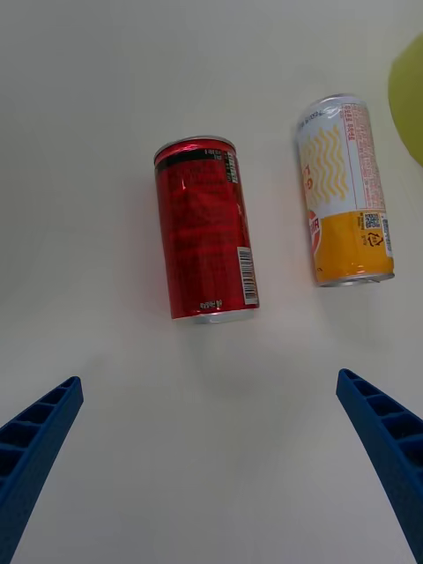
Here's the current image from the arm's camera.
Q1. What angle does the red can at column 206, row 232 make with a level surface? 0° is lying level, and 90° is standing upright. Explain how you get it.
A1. Ends: lower column 216, row 322; upper column 195, row 137
Axis, upper to lower (right, down, forward): [0.11, 0.99, -0.11]
Up: [0.35, -0.16, -0.92]
Result: 1 degree

